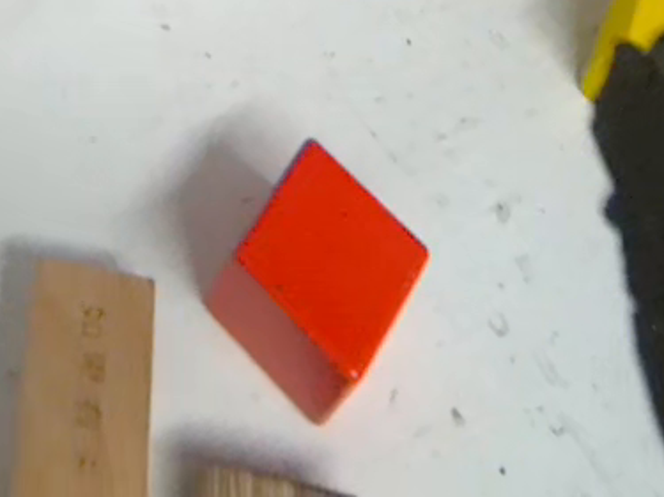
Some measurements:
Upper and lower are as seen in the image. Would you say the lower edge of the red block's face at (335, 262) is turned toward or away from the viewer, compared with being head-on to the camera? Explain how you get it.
Normal (right, down, forward): [0.27, -0.32, -0.91]
Result: toward
